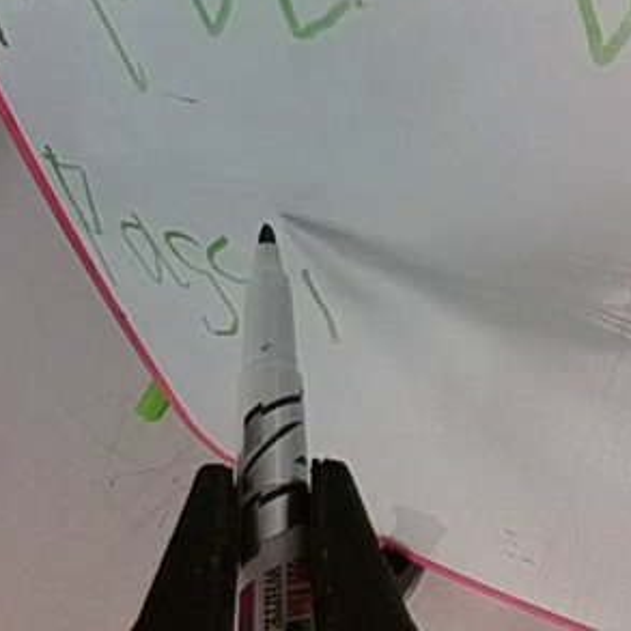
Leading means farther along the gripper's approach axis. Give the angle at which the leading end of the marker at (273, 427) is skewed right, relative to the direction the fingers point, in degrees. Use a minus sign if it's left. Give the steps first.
Ends: upper (269, 225); lower (277, 630)
Axis, lower to upper (right, down, forward): x=-0.06, y=-0.70, z=0.71
Fingers: x=-0.04, y=-0.67, z=0.74
Result: -1
